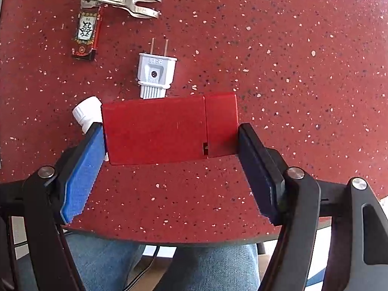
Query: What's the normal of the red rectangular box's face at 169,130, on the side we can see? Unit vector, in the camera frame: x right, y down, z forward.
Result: (0.10, 0.28, -0.96)
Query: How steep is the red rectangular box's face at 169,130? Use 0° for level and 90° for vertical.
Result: 9 degrees.
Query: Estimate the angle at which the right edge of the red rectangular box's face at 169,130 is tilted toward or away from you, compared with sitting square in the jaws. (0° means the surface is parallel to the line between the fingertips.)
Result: 0 degrees.
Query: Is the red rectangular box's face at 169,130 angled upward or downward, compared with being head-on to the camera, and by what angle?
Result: Downward by 12 degrees.
